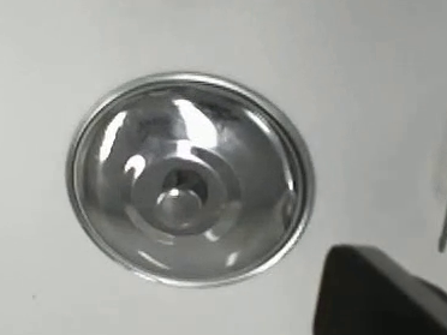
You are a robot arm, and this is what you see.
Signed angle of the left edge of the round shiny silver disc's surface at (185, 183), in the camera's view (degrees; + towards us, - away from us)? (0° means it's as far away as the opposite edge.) -8
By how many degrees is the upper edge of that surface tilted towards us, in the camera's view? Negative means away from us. 25
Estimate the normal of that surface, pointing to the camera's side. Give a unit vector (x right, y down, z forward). [-0.09, 0.40, -0.91]
